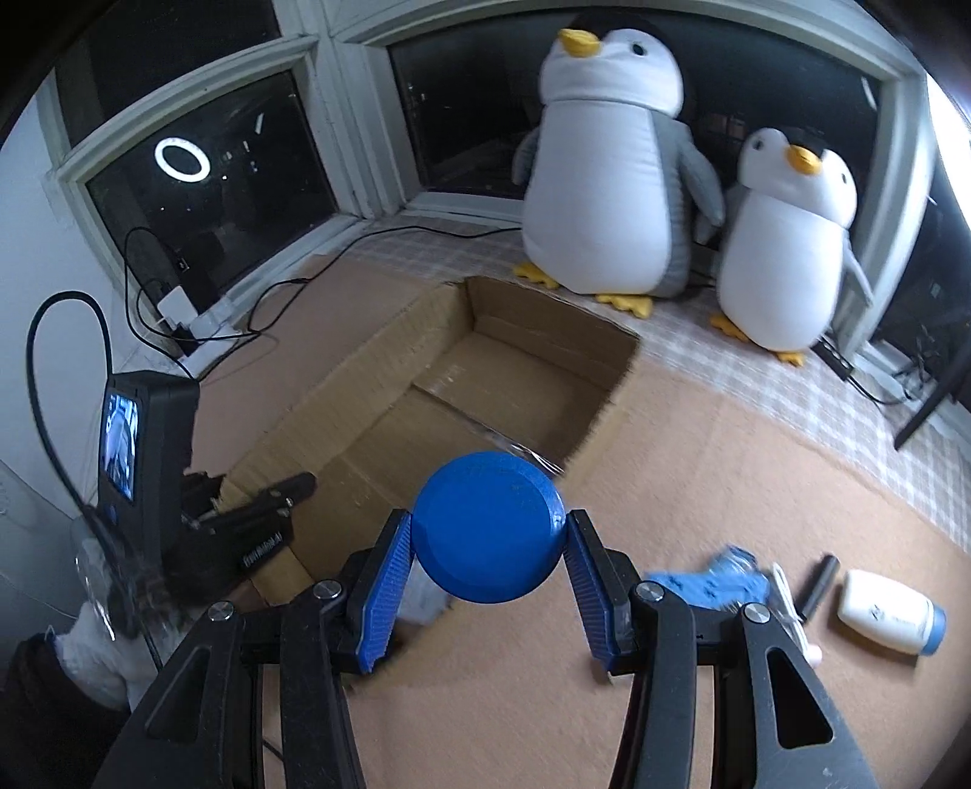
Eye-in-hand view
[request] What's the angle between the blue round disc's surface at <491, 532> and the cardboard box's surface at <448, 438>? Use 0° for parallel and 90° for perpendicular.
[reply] 18 degrees.
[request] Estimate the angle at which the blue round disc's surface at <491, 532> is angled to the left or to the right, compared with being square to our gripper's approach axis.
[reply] 3 degrees to the left.
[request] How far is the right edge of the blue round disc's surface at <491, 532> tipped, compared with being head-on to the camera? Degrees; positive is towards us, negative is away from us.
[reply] 2
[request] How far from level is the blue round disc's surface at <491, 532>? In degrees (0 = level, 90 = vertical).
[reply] 17 degrees.
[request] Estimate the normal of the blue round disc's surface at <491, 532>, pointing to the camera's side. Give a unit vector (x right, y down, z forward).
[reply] [-0.04, -0.40, -0.91]
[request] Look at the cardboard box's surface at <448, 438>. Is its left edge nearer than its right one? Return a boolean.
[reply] False
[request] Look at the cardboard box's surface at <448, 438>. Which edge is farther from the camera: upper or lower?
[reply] The upper edge.
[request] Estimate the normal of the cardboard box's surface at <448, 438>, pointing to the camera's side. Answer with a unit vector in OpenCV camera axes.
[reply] [-0.16, -0.64, -0.75]
